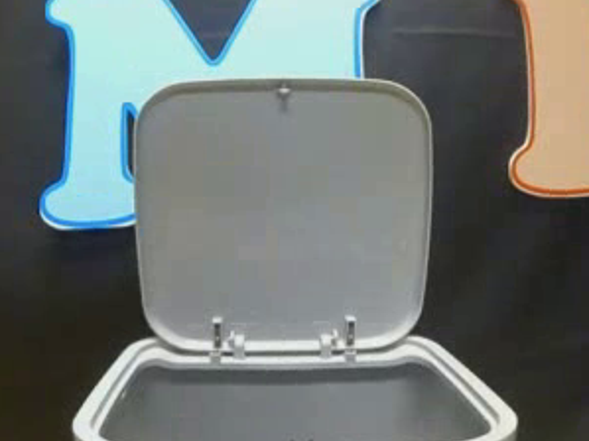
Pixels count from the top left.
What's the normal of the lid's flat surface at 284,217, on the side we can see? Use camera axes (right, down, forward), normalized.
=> x=0.07, y=0.17, z=-0.98
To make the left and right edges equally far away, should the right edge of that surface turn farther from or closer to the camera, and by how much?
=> Turn it 3° closer to the camera.
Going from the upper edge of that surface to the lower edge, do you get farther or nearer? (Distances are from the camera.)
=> Farther.
